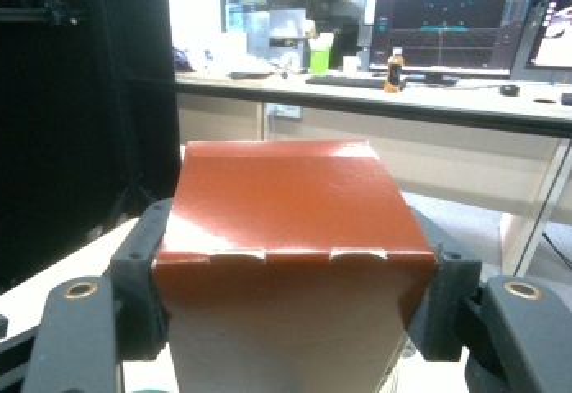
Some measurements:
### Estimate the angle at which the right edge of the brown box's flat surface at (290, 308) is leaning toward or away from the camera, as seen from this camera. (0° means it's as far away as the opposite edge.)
11° away.

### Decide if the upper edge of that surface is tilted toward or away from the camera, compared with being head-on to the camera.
Toward.

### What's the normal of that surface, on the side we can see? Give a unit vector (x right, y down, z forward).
(0.12, 0.54, -0.84)

